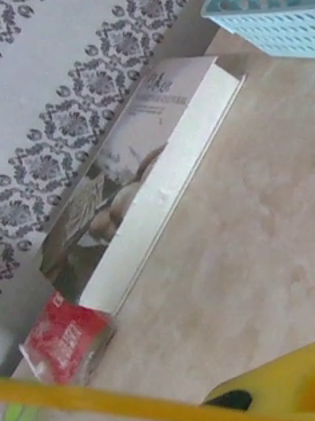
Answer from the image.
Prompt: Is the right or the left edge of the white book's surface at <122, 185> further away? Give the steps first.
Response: Normal (right, down, forward): [-0.82, -0.39, -0.41]
Result: Left

